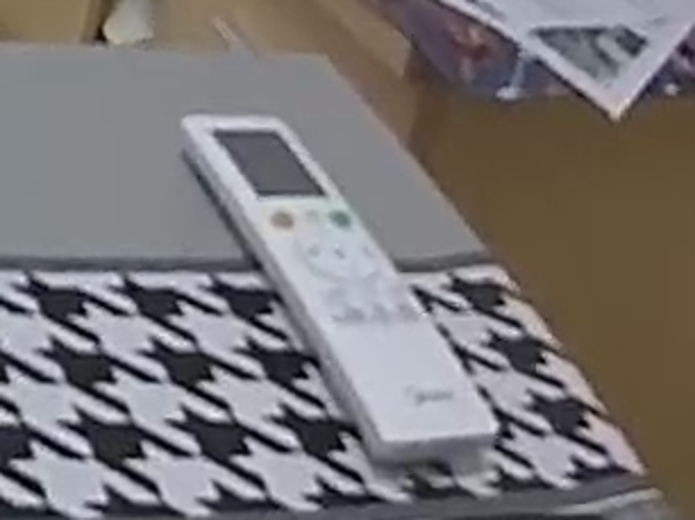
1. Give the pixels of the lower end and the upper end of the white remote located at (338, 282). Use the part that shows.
(453, 473) and (210, 97)
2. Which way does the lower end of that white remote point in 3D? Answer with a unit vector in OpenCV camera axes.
(0.44, 0.57, -0.69)
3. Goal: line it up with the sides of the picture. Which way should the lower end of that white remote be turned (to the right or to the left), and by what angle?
turn it 33 deg to the left
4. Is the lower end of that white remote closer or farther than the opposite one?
closer
